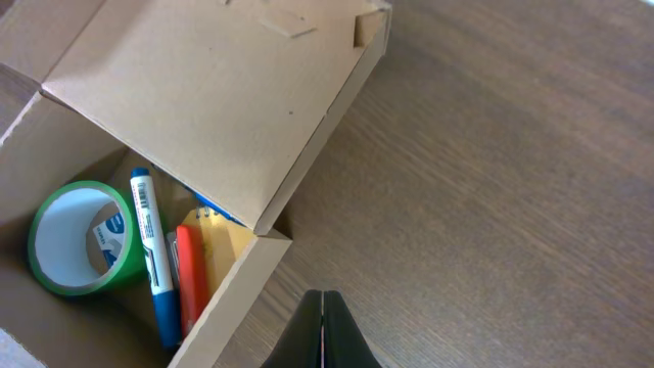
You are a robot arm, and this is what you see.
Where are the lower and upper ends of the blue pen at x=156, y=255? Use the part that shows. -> x=174, y=346 and x=138, y=167
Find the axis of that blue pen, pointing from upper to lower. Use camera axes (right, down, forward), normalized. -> x=0.28, y=0.95, z=-0.15
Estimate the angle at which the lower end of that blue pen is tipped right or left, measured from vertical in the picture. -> right by 12 degrees
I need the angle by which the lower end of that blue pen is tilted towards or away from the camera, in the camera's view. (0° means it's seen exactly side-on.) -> towards the camera by 5 degrees
